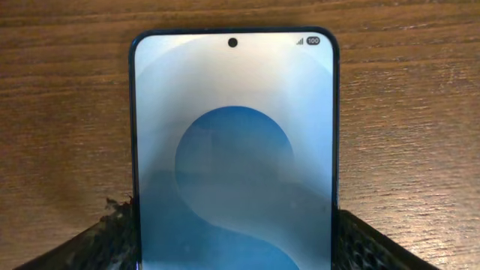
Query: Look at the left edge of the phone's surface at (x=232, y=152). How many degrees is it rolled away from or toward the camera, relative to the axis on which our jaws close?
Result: 0 degrees
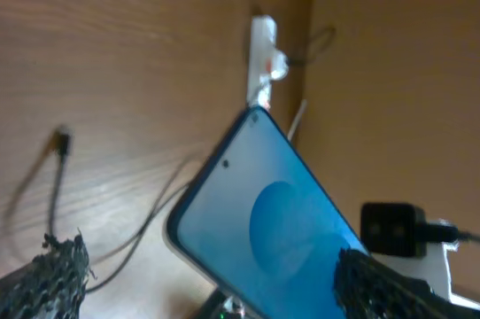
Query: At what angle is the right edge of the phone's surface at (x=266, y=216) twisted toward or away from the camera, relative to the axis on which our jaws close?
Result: 37 degrees away
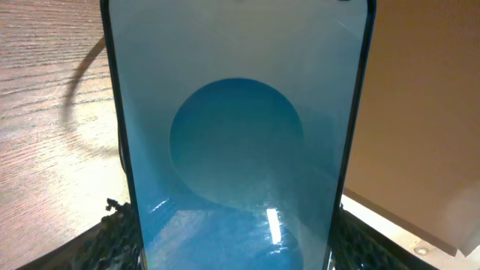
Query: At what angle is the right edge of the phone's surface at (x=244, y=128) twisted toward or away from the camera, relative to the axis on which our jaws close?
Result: 3 degrees away
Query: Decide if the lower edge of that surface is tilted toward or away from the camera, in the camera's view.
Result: away
